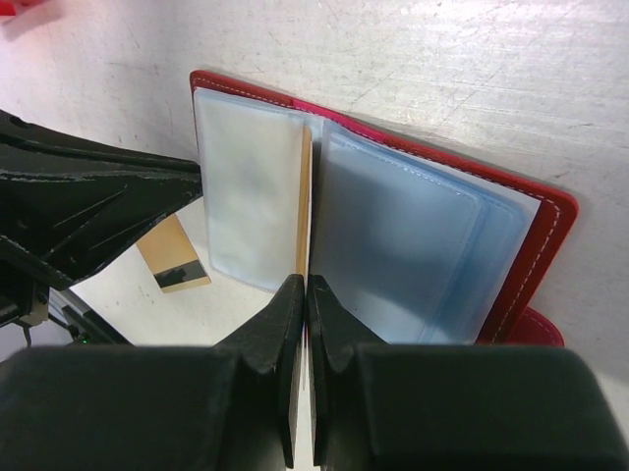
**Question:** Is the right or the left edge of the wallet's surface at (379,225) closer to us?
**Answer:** The right edge.

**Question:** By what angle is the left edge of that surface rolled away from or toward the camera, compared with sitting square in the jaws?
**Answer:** Away from the camera by 40 deg.

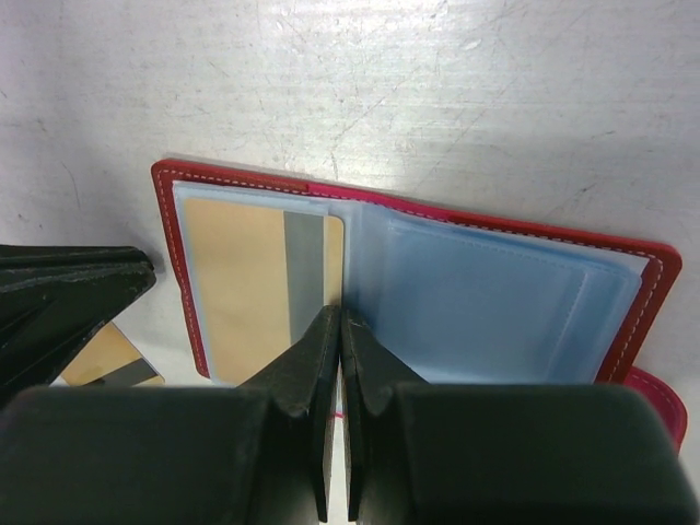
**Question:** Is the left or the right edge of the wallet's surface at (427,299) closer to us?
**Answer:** The right edge.

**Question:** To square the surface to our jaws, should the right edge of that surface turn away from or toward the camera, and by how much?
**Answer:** Turn it away from the camera by 19 deg.

